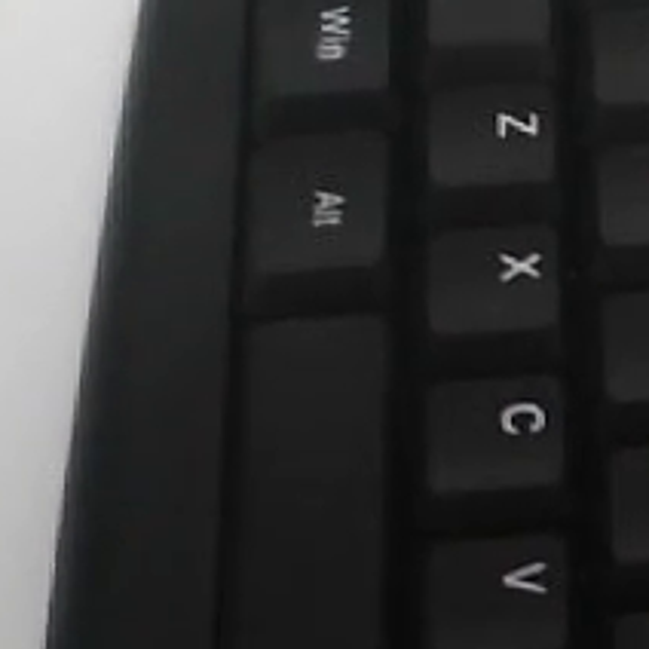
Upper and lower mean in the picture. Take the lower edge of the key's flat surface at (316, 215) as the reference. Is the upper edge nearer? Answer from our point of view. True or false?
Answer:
false
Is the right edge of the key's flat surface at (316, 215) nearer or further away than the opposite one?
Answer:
nearer
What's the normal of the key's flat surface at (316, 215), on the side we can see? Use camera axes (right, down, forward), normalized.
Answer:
(-0.39, -0.51, -0.76)
